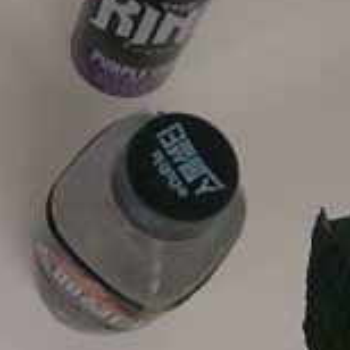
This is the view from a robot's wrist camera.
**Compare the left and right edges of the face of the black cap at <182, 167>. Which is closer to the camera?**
The left edge

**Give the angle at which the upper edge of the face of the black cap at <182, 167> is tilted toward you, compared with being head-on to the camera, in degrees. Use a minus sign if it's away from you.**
-19

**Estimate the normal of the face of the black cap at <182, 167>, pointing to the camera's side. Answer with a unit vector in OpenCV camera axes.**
(0.22, -0.31, -0.92)

